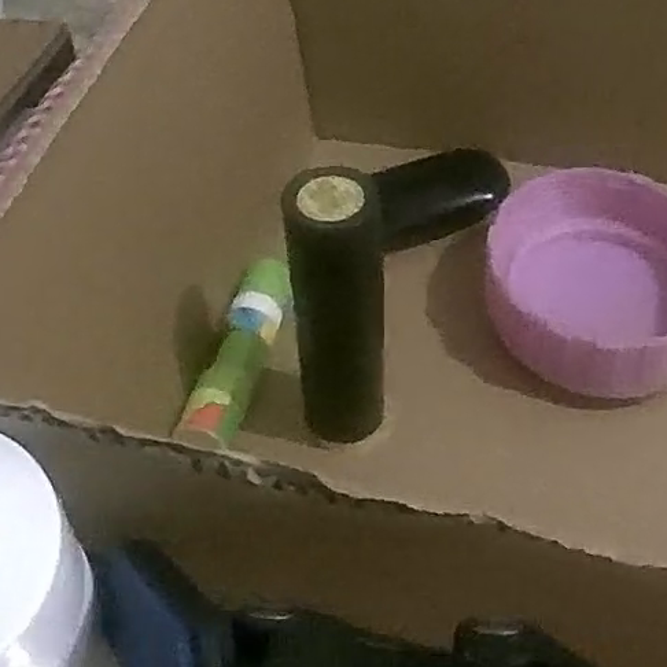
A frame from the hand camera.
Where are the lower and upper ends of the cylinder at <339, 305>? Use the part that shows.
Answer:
<342, 442> and <331, 167>
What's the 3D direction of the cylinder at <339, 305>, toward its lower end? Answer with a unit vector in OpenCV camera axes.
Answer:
[0.03, 0.71, 0.71]
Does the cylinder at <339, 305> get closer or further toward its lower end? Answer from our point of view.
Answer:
Further.
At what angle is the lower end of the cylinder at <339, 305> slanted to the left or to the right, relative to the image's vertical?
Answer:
Right by 2°.
